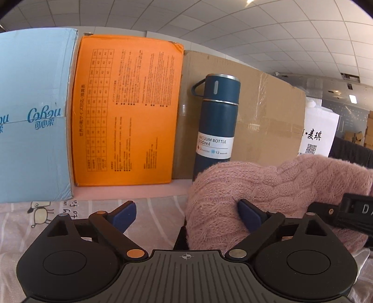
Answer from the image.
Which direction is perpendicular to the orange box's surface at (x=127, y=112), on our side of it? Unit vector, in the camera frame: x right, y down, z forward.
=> (0.36, 0.25, -0.90)
